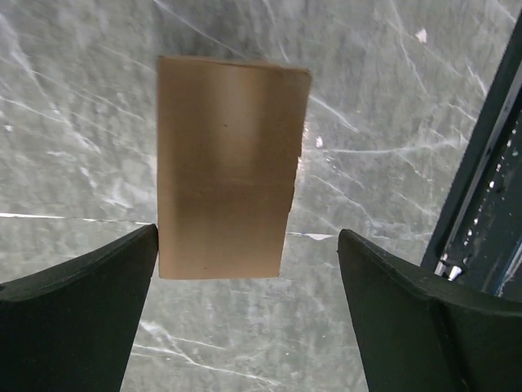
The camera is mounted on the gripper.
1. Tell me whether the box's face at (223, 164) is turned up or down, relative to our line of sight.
down
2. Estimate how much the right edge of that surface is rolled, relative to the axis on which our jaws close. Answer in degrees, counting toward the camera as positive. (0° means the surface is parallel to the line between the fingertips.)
-9
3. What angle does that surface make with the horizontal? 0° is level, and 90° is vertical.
2 degrees
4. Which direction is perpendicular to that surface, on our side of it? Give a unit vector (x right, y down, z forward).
(0.16, 0.40, -0.90)
